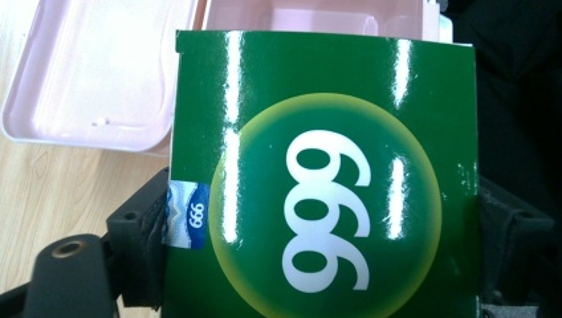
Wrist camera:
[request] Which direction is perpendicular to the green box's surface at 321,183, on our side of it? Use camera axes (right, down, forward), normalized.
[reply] (-0.02, -0.07, -1.00)
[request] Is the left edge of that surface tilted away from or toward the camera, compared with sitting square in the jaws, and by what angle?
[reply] 1 degree away
